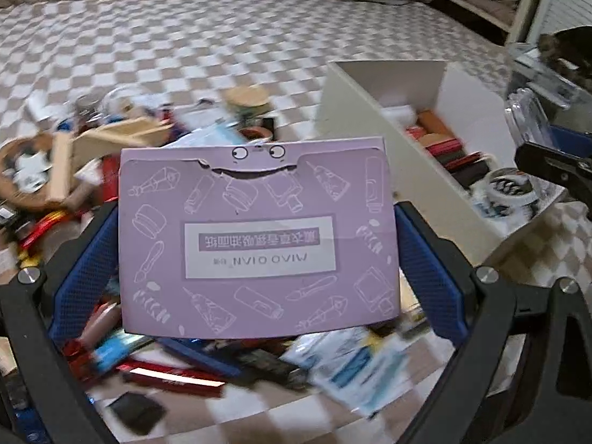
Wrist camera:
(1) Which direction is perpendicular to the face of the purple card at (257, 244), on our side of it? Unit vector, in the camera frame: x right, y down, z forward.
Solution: x=0.13, y=-0.06, z=-0.99
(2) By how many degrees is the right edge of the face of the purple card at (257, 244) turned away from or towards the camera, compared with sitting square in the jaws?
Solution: 0 deg.
